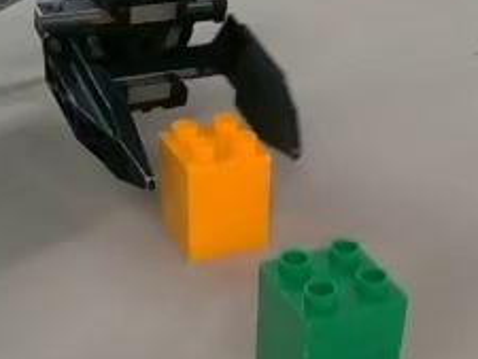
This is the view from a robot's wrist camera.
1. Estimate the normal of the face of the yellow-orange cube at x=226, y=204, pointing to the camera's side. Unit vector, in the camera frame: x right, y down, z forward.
(0.39, 0.40, -0.83)
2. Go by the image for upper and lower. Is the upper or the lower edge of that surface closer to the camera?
upper
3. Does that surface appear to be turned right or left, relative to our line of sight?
right
